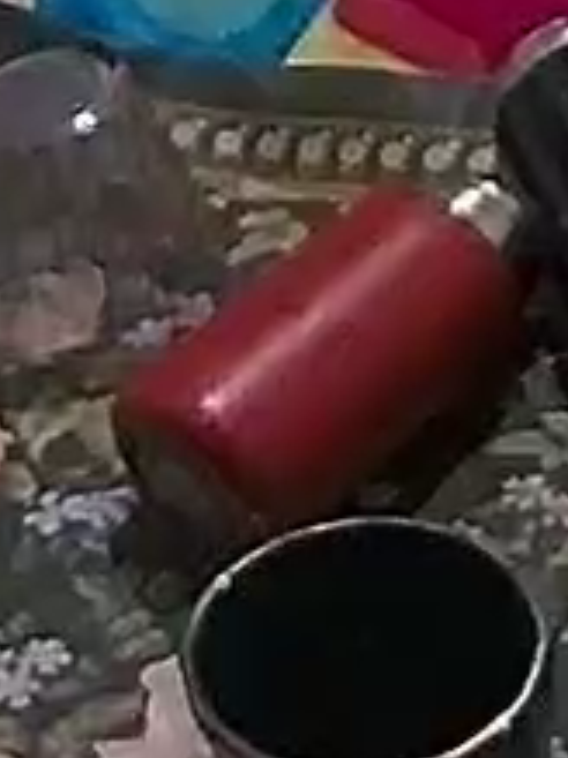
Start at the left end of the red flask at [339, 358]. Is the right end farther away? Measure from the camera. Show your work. Ends: right [521, 207]; left [152, 503]
Axis, left to right (right, down, forward): (0.69, -0.58, 0.44)
Result: yes
